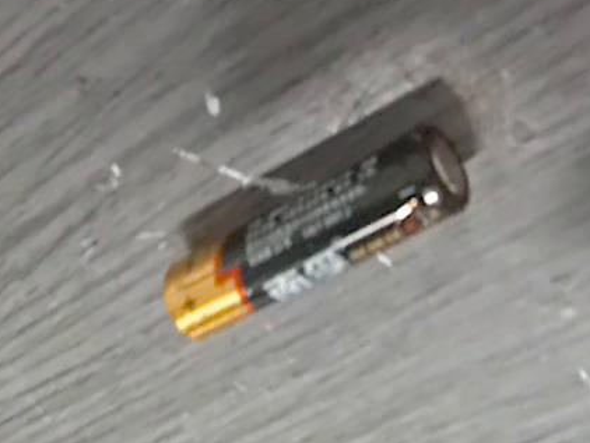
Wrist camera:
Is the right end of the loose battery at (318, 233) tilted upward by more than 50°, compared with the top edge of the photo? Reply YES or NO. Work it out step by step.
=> Ends: right (461, 157); left (169, 312)
Result: NO
